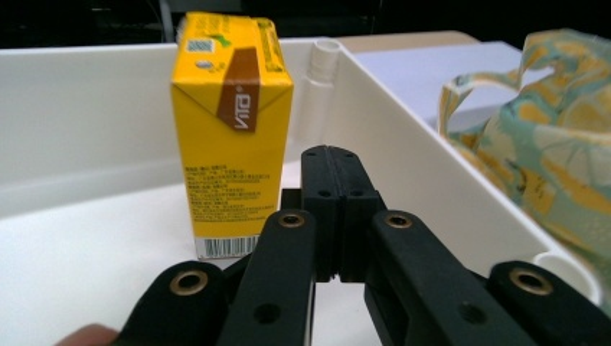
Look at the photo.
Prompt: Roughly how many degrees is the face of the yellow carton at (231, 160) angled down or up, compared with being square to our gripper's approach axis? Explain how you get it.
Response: Normal (right, down, forward): x=0.15, y=0.66, z=-0.73
Fingers: x=0.00, y=-0.30, z=0.95
Result: down by 24 degrees

